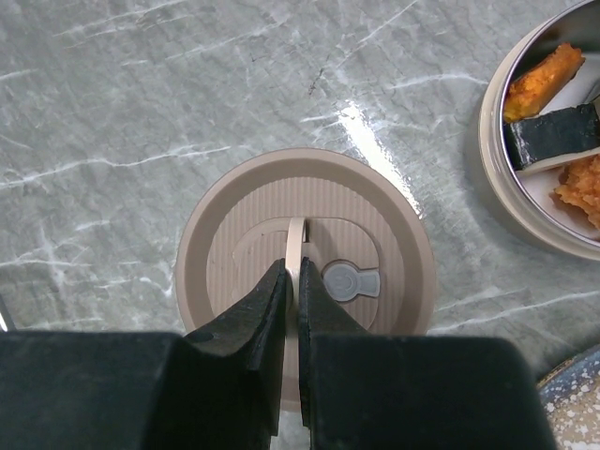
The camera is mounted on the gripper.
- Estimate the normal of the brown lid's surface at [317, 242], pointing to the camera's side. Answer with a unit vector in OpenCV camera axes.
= (-0.10, -0.07, -0.99)
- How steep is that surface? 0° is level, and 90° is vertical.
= 6 degrees
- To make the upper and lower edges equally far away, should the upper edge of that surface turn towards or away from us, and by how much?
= turn it 2 degrees towards us
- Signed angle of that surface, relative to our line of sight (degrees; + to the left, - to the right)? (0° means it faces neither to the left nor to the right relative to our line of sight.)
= 3
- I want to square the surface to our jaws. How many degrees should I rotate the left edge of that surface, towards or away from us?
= turn it 4 degrees towards us
